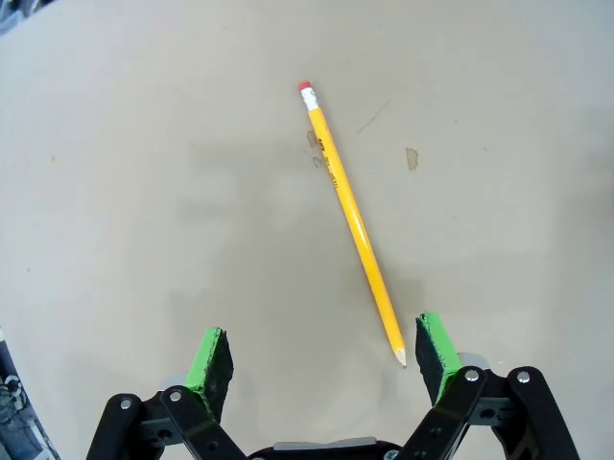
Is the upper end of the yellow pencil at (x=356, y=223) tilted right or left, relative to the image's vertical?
left
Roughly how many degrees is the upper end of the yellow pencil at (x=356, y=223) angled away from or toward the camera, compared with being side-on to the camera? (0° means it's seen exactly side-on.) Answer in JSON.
{"direction": "toward", "degrees": 7}
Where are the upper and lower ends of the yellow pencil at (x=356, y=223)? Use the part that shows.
(x=301, y=82) and (x=404, y=366)
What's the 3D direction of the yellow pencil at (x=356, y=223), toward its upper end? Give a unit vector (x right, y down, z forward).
(-0.35, -0.93, -0.07)
